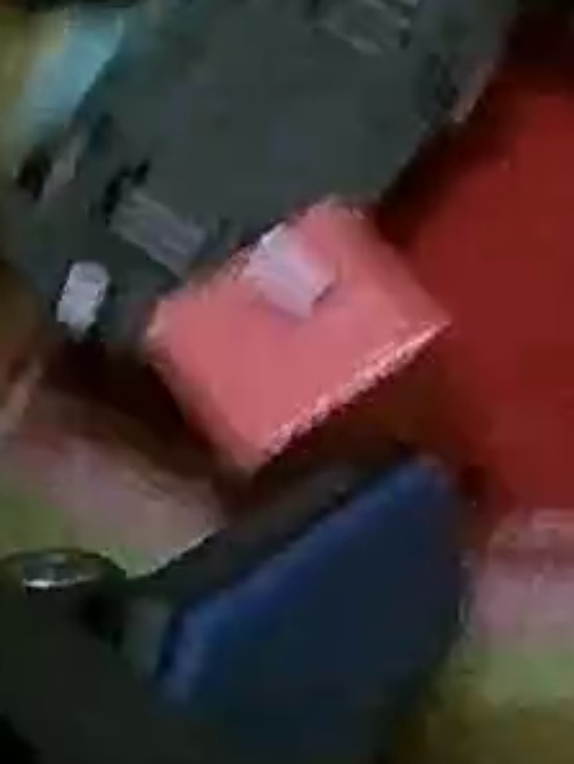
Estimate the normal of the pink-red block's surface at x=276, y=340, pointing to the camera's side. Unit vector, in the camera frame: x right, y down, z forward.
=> [-0.29, -0.58, -0.76]
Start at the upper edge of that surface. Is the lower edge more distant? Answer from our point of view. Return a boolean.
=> false
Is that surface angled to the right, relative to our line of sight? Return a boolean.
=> false
